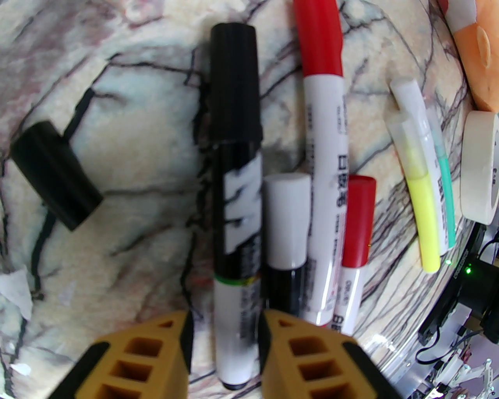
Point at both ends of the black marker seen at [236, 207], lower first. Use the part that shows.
[235, 389] and [233, 23]
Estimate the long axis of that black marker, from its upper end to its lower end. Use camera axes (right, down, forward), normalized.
[0.00, 0.98, 0.18]
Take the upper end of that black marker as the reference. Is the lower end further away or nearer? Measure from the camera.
Further away.
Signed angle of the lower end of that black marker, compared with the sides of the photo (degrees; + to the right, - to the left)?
0
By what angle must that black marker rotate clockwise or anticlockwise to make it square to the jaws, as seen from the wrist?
Turn it 2° clockwise.
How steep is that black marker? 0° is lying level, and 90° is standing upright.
2°.
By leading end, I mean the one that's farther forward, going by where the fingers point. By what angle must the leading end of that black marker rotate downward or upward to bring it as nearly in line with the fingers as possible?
Turn it 72° down.
